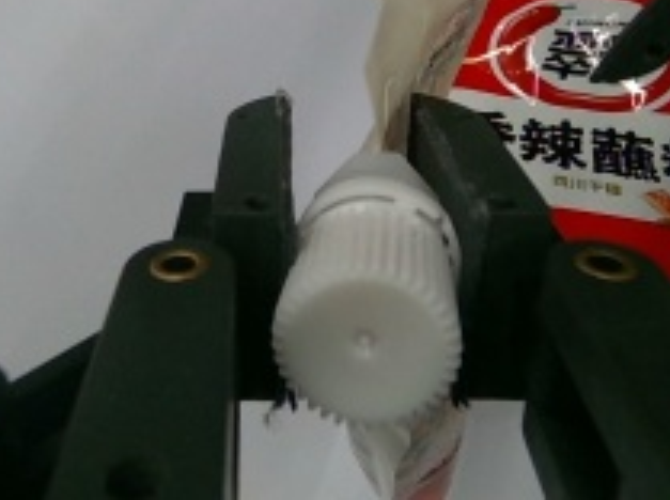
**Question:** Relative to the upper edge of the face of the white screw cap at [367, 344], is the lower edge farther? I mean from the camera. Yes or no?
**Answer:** yes

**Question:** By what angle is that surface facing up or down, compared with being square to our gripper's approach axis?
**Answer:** 7° up

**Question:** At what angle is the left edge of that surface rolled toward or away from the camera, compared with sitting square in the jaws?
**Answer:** 6° away

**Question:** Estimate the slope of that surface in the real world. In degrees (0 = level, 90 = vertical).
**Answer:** 39°

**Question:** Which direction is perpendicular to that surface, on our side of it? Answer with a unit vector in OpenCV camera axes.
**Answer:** [-0.03, 0.36, -0.93]

